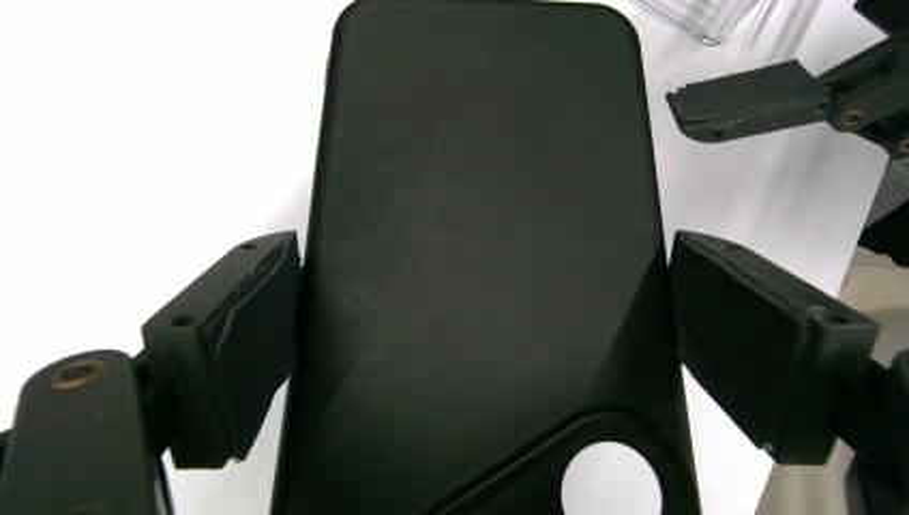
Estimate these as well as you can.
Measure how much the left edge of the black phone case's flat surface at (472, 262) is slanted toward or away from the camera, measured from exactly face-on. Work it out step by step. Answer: Normal (right, down, forward): x=0.01, y=-0.29, z=-0.96
Result: 3 degrees toward
